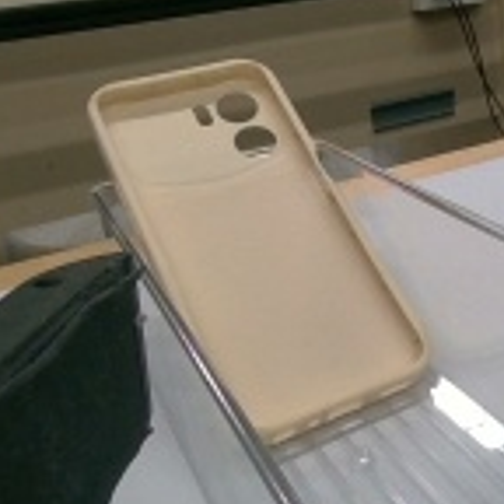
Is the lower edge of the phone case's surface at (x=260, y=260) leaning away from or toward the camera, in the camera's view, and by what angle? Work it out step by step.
Normal (right, down, forward): x=-0.02, y=-0.55, z=-0.84
Result: 33 degrees toward
